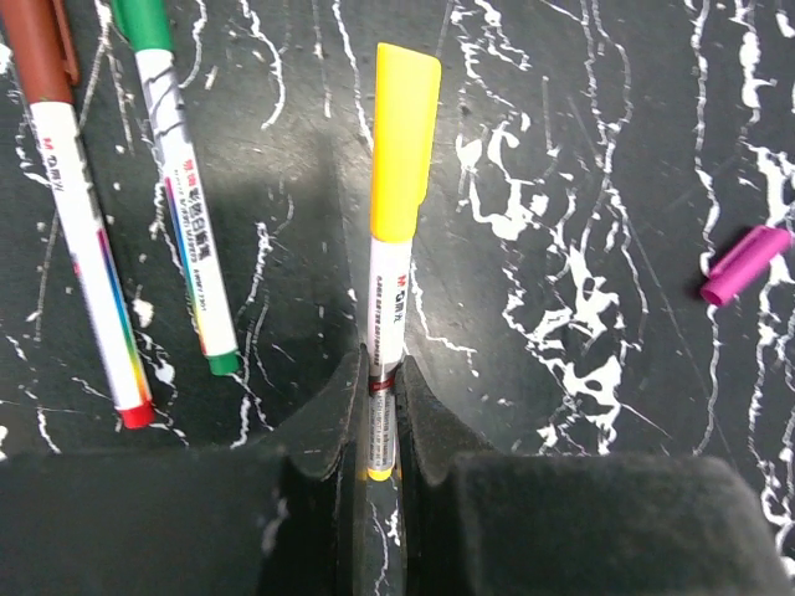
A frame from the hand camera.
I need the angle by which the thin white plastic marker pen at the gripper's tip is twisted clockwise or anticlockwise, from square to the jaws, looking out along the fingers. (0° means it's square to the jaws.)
4° clockwise
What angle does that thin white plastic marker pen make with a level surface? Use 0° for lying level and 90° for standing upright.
25°
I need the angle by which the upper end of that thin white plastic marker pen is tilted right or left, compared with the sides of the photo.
4° right
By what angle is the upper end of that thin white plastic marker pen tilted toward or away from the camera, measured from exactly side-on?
40° toward the camera
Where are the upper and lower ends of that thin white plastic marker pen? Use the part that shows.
(x=407, y=45) and (x=374, y=480)
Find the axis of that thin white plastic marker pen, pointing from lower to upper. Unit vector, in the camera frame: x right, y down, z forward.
(0.07, -0.81, -0.59)
